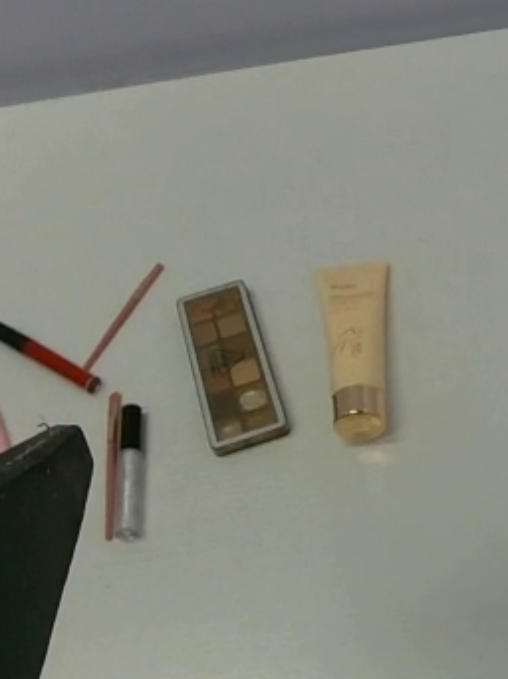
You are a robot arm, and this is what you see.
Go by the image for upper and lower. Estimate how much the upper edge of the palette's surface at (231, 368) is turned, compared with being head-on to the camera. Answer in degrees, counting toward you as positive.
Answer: -32
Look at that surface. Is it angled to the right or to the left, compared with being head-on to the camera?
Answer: Left
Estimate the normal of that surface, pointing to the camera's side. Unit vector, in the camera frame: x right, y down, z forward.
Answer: (-0.20, -0.54, -0.82)
